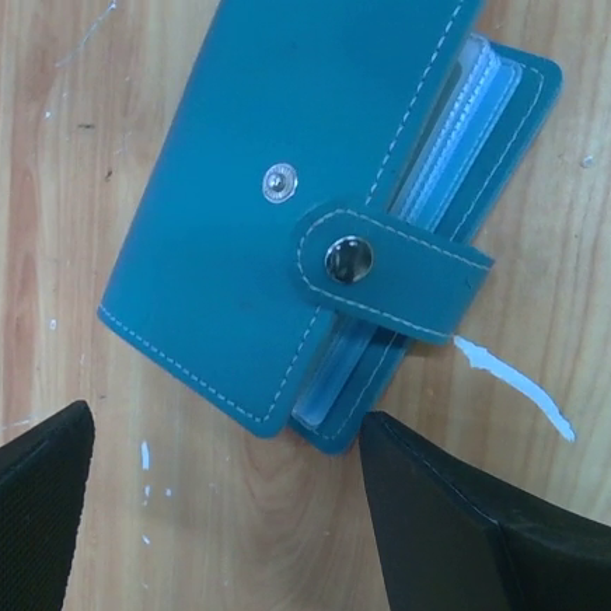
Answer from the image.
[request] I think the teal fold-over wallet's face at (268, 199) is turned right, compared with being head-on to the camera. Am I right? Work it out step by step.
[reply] Normal (right, down, forward): [-0.47, -0.07, -0.88]
Result: No.
